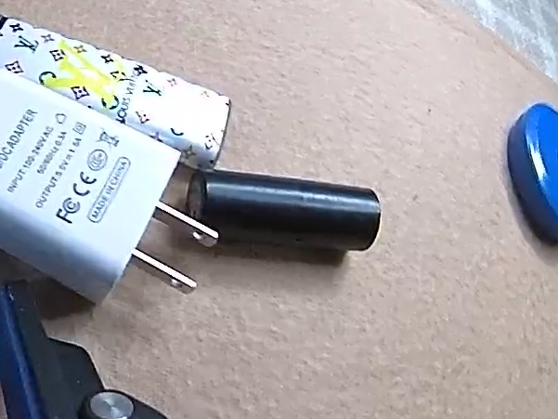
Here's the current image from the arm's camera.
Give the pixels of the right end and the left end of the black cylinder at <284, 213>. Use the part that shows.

<378, 229> and <188, 197>

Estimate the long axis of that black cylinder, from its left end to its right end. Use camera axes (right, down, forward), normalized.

(0.89, 0.15, 0.43)

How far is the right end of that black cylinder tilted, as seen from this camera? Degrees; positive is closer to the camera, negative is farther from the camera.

-27

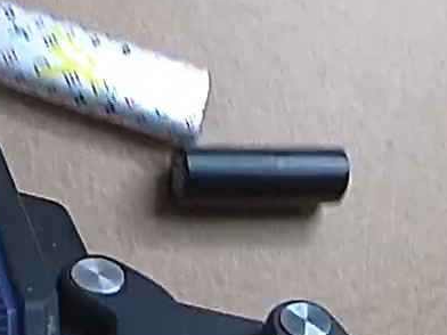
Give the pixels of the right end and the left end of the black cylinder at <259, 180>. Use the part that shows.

<348, 177> and <170, 182>

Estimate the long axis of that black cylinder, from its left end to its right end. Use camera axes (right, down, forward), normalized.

(0.93, 0.02, 0.38)

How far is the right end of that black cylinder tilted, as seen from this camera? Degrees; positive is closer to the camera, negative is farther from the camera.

-26

